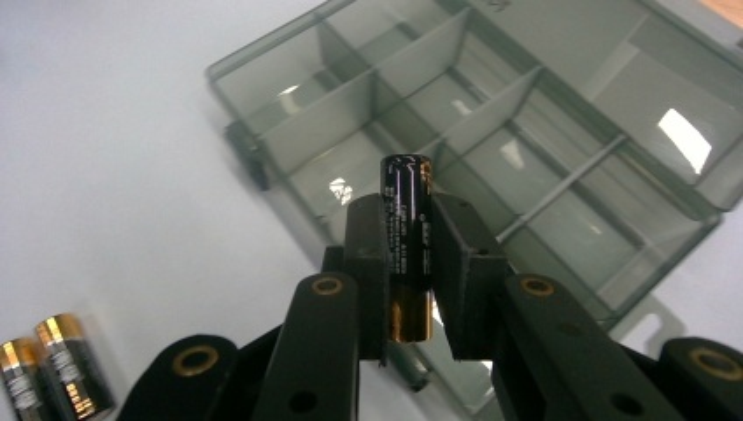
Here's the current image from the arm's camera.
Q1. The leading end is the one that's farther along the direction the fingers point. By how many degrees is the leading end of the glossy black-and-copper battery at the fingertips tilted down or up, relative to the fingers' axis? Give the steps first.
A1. Ends: upper (x=411, y=154); lower (x=411, y=341)
Axis, lower to upper (right, down, forward): [0.01, -0.99, 0.14]
Fingers: [-0.01, -0.31, 0.95]
Result: up by 64 deg

